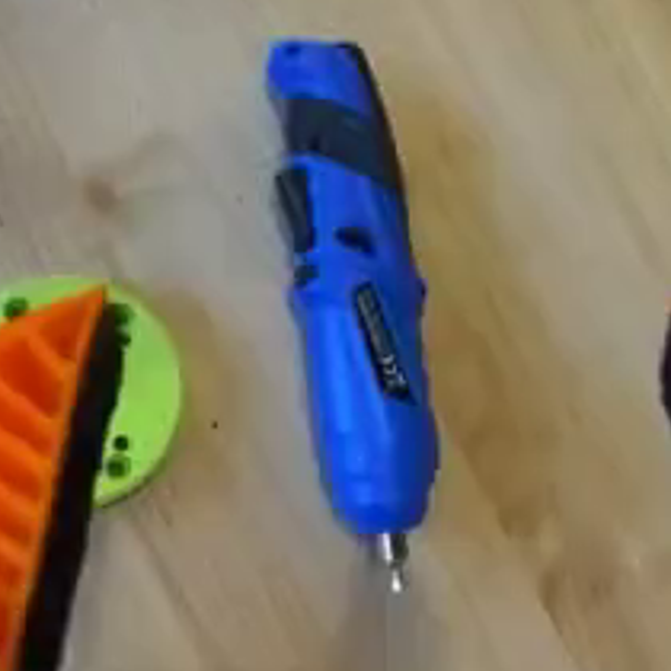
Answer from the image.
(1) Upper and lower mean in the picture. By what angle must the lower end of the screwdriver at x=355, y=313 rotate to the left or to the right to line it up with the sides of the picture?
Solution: Turn it left by 8°.
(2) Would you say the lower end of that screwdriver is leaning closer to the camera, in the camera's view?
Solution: Yes.
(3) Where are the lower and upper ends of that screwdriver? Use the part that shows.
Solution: x=392, y=590 and x=318, y=35
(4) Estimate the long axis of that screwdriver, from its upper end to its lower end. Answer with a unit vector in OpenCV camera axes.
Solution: x=0.12, y=0.97, z=-0.21
